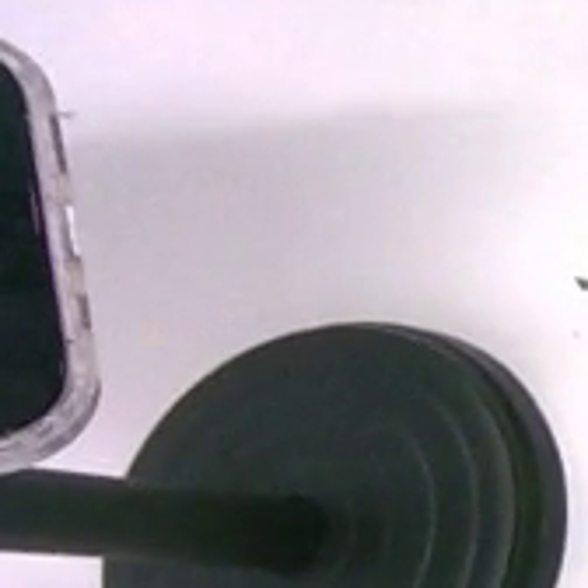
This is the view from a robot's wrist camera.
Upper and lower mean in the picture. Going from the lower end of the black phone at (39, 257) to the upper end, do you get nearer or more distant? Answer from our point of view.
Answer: More distant.
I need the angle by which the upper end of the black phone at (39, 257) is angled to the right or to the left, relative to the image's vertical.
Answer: Left by 4 deg.
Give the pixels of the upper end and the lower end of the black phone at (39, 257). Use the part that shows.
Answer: (24, 45) and (51, 465)
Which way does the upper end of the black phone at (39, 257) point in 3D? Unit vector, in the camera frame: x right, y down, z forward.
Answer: x=-0.06, y=-0.95, z=0.32
